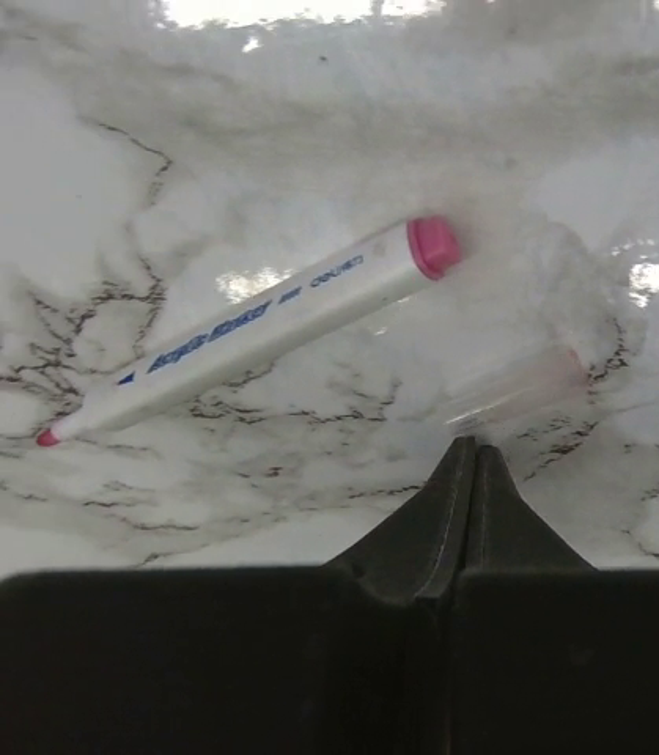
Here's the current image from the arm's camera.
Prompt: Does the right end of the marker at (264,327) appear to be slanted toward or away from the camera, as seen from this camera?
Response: toward

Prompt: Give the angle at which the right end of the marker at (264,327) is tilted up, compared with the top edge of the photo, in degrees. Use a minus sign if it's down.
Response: 27

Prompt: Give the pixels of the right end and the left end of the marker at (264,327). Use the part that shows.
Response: (453,233) and (37,443)

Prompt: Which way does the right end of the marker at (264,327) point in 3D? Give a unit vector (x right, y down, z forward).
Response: x=0.80, y=-0.39, z=-0.46

